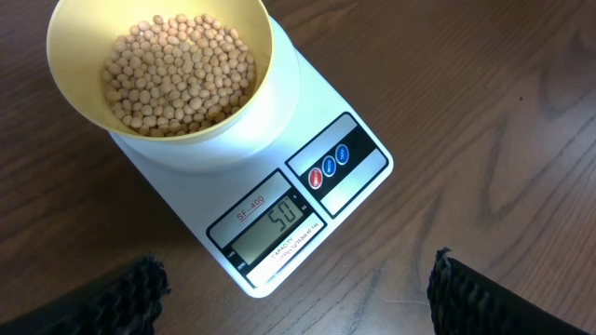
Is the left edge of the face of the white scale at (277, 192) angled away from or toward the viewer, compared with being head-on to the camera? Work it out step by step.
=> Normal (right, down, forward): [0.22, -0.19, -0.96]
Result: Toward the viewer
